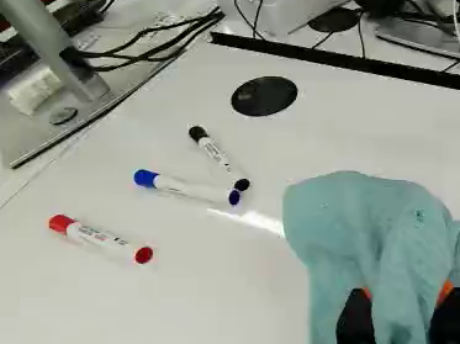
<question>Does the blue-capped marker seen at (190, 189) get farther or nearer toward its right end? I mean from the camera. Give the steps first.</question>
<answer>Ends: right (239, 200); left (133, 176)
Axis, left to right (right, down, forward): x=0.77, y=0.15, z=-0.63
Result: nearer</answer>
